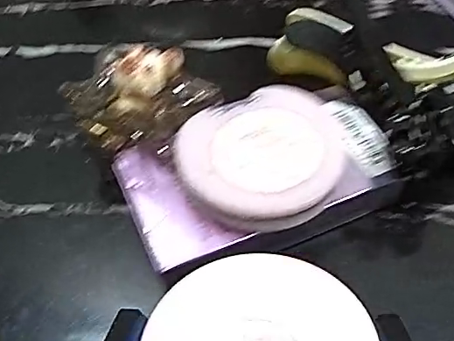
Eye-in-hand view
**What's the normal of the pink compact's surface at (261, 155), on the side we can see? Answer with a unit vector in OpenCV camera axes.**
[-0.01, -0.61, -0.79]

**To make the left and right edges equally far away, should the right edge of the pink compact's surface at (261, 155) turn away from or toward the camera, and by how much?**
turn it toward the camera by 3°

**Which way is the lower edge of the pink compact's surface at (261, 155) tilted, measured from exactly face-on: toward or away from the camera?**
toward

